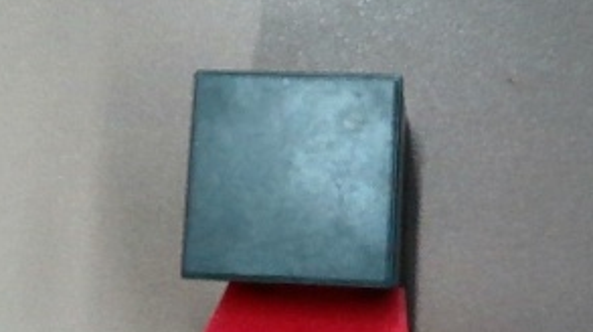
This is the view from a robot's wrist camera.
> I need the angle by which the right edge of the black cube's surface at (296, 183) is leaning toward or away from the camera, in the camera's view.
10 degrees toward
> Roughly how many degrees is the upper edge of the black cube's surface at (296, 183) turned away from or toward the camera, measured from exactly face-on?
3 degrees away
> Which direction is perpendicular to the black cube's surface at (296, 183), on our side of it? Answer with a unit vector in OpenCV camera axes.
x=-0.18, y=-0.07, z=-0.98
